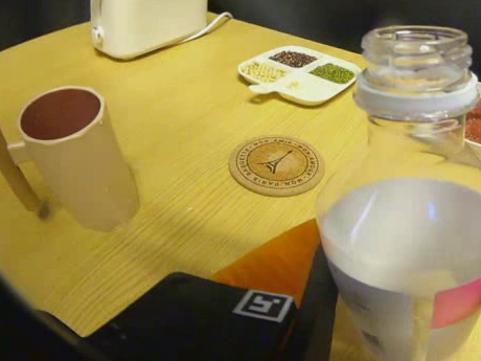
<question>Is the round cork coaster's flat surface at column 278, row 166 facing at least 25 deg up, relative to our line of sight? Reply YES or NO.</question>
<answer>YES</answer>
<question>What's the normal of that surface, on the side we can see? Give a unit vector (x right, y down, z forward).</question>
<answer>x=-0.13, y=-0.69, z=-0.71</answer>
